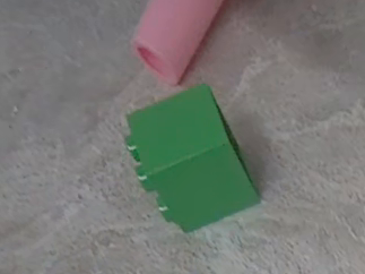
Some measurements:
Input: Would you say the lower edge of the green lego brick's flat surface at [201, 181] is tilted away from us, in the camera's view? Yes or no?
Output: Yes
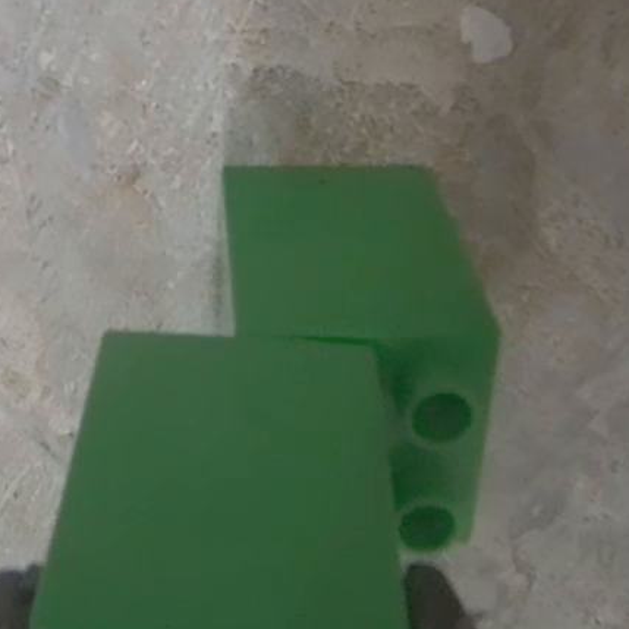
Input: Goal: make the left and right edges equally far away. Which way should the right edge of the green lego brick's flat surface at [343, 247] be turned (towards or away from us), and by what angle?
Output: Turn it towards us by 4 degrees
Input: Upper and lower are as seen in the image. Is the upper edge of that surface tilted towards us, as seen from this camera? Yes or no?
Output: No
